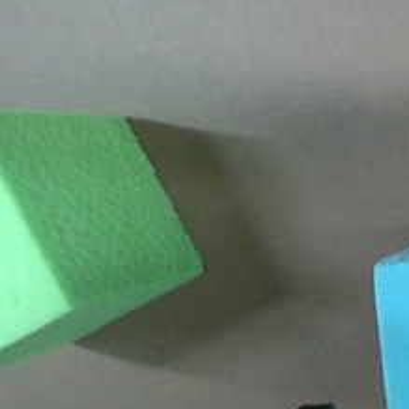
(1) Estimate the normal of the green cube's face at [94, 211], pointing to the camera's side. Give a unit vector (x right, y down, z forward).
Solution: [0.73, -0.45, -0.52]
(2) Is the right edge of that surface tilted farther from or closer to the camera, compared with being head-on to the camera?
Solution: farther
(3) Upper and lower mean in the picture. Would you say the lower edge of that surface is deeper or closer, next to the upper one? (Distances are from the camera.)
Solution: closer
